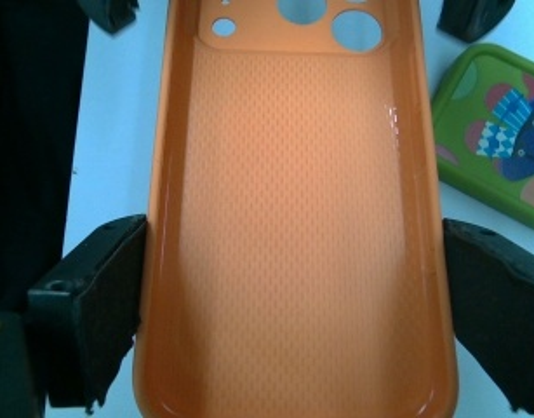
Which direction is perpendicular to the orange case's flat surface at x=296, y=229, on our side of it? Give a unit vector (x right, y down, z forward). (0.05, -0.24, -0.97)
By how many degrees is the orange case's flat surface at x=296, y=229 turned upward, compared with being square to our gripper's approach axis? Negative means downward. 32
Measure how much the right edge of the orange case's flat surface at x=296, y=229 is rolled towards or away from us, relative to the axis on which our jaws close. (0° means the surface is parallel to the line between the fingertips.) 0°
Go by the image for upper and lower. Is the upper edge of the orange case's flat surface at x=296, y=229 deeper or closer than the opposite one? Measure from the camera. deeper
